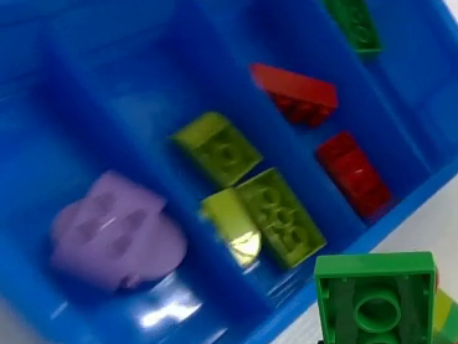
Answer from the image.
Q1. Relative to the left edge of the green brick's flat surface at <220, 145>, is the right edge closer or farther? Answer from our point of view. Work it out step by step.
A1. Normal (right, down, forward): (0.21, -0.31, -0.93)
Result: farther

